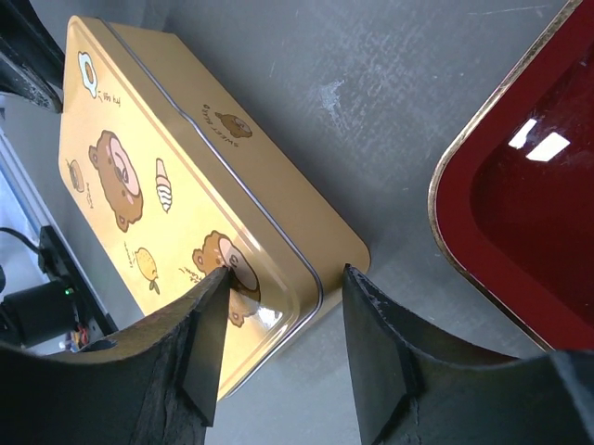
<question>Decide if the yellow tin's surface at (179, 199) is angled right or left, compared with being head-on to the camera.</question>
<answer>left</answer>
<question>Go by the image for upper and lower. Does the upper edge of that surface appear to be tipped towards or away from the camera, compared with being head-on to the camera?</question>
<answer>towards</answer>
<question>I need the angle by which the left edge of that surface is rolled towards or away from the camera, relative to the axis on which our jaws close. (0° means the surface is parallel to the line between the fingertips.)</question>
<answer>40 deg away</answer>
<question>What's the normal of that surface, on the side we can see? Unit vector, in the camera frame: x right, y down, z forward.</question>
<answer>[-0.63, 0.25, -0.73]</answer>
